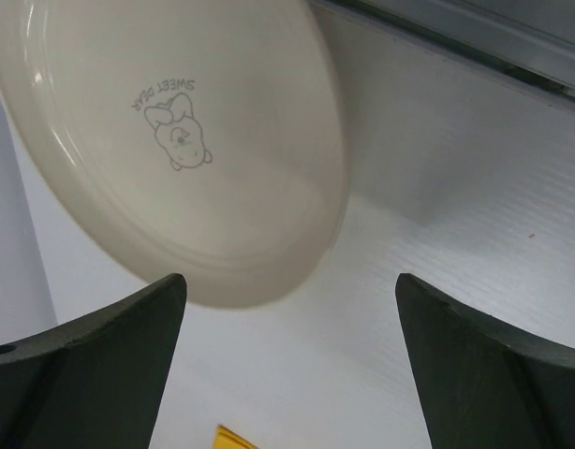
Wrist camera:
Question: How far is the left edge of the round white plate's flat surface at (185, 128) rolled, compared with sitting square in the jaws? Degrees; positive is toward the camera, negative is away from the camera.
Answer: -26

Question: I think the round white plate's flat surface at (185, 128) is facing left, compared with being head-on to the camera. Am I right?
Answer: yes

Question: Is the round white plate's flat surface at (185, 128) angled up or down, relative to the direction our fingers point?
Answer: up

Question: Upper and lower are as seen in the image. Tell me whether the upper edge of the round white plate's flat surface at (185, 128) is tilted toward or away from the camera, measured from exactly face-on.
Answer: toward

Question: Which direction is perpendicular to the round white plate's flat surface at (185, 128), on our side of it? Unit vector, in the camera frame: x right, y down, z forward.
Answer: x=-0.45, y=0.49, z=-0.75

